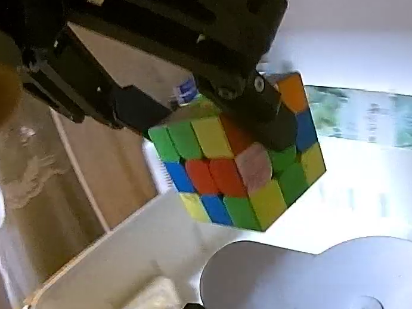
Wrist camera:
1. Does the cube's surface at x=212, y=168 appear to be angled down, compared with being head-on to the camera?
Yes
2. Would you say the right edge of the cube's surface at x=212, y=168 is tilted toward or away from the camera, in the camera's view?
Toward the camera
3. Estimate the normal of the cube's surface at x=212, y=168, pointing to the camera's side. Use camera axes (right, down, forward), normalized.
[-0.68, 0.49, -0.55]
